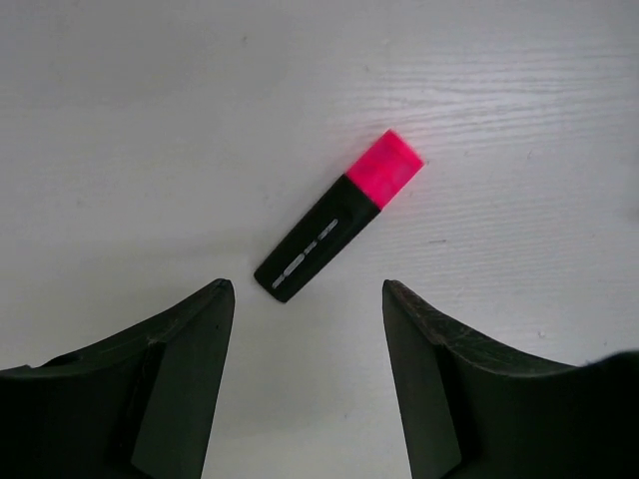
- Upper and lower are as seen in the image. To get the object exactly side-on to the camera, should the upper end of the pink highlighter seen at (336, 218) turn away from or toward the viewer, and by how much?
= Turn it away from the viewer by 5°.
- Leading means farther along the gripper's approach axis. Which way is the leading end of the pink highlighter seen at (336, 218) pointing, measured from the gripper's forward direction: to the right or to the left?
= To the right.
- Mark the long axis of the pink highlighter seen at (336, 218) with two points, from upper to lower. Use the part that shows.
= (407, 144) and (267, 290)
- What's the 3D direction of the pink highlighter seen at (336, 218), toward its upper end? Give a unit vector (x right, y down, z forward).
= (0.68, -0.71, -0.15)
